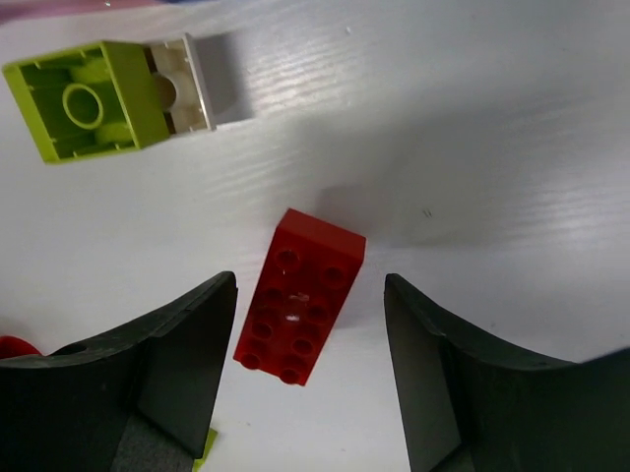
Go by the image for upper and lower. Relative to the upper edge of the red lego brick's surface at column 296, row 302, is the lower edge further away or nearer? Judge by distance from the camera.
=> further away
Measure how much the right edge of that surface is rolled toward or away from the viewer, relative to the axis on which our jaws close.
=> toward by 5 deg
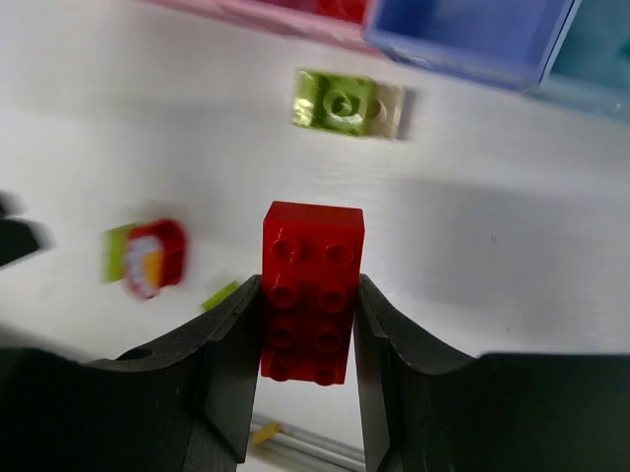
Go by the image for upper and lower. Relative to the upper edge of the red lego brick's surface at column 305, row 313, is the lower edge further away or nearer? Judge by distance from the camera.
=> further away
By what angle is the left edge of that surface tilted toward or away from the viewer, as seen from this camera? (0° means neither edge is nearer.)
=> away by 4 deg
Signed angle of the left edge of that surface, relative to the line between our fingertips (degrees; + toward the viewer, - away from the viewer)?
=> 0
